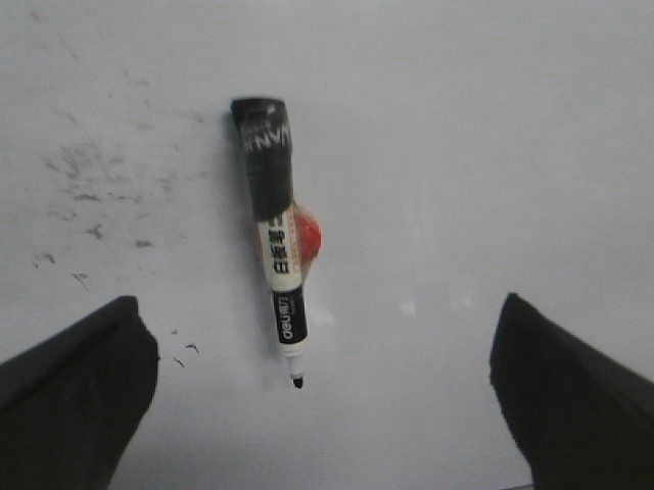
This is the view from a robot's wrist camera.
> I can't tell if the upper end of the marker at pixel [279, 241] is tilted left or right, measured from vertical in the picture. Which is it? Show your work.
Ends: upper [255, 96]; lower [302, 387]
Result: left
